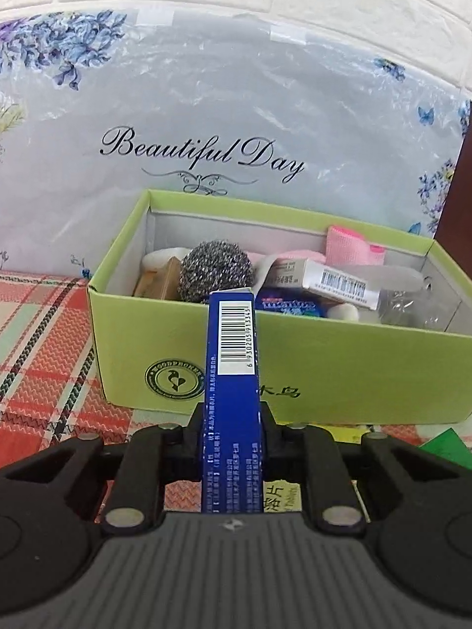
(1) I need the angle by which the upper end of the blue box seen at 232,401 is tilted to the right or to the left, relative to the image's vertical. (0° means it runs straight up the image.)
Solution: 1 deg to the right
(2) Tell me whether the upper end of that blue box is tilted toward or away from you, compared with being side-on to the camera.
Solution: away from me
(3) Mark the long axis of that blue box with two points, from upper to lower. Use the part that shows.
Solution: 234,289 and 231,513
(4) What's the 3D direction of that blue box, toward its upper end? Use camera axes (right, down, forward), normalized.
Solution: [0.01, -0.75, 0.67]
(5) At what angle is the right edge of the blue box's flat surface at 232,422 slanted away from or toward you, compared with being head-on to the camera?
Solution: 2 deg toward me
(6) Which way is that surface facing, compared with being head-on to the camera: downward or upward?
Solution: upward
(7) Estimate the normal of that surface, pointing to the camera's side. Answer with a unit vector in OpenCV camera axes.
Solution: [-0.02, -0.67, -0.75]
